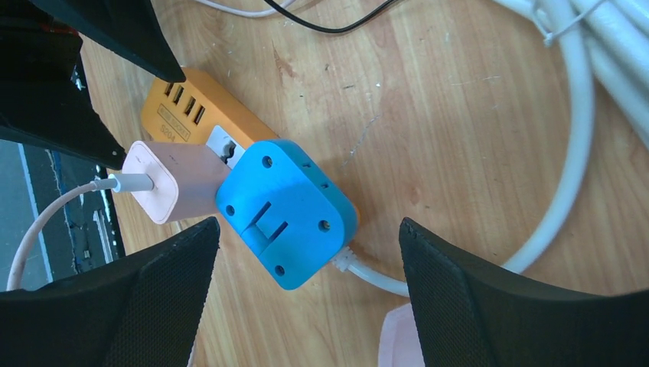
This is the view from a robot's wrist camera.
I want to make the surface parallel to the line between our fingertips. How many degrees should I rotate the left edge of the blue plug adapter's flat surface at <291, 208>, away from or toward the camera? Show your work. Normal (right, down, forward): [-0.43, 0.16, -0.89]
Line between the fingertips: [1.00, 0.00, 0.01]
Result: Turn it toward the camera by 26 deg.
